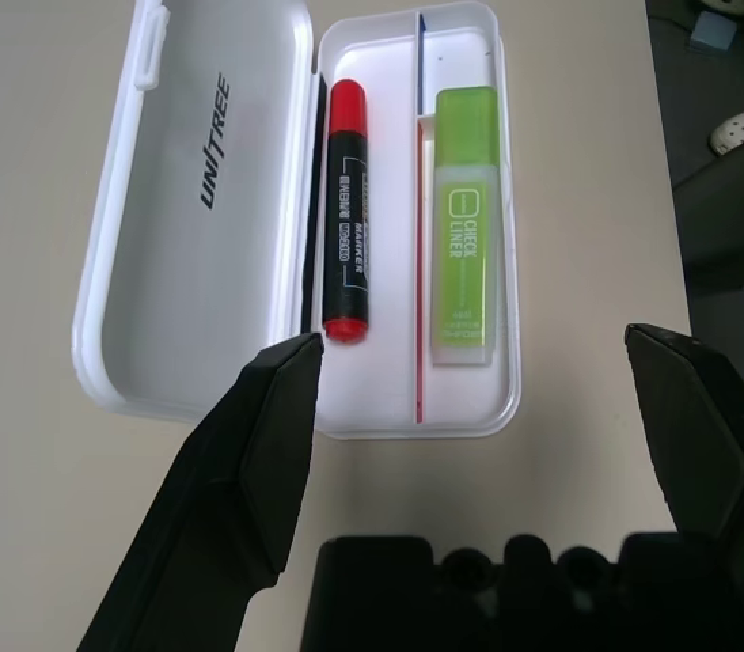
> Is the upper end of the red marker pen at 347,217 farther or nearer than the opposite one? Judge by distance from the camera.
farther
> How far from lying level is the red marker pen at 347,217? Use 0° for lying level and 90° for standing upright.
0 degrees
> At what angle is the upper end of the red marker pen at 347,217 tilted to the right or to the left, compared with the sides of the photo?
0 degrees
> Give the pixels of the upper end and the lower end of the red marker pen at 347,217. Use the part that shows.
347,80 and 346,342
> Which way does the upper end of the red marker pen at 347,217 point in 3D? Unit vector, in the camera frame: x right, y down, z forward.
x=-0.01, y=-0.95, z=0.31
